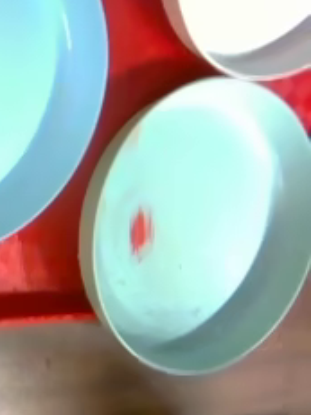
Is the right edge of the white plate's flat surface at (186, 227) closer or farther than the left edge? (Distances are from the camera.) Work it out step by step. Normal (right, down, forward): (0.77, 0.12, -0.62)
Result: farther
